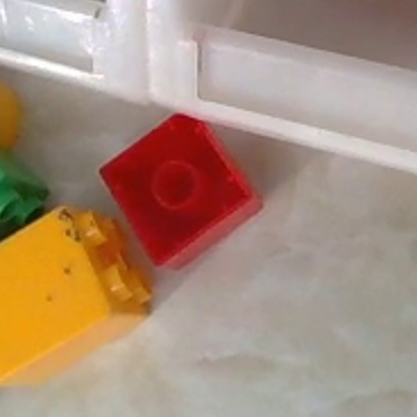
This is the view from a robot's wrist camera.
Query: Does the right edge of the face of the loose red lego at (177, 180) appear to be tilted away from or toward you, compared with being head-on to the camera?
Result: Toward me
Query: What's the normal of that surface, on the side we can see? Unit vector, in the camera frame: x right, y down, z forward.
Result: (-0.21, 0.03, -0.98)
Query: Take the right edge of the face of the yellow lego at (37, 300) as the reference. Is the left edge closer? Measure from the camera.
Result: Nope
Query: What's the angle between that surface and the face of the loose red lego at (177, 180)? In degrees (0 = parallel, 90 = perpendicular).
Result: 9 degrees
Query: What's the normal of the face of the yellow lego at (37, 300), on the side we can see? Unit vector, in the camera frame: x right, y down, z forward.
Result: (-0.23, -0.13, -0.96)
